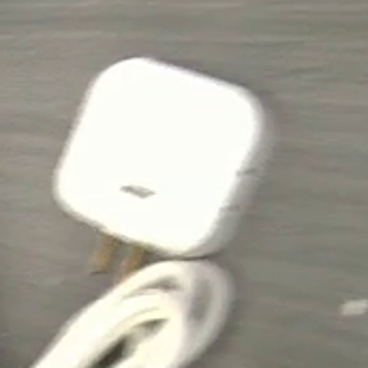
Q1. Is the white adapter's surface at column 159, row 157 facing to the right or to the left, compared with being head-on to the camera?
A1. left

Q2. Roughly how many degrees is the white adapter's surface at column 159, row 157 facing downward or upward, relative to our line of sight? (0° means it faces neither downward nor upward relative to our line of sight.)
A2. 12 deg up

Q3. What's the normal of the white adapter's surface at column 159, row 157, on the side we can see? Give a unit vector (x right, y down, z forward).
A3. [-0.43, -0.16, -0.89]

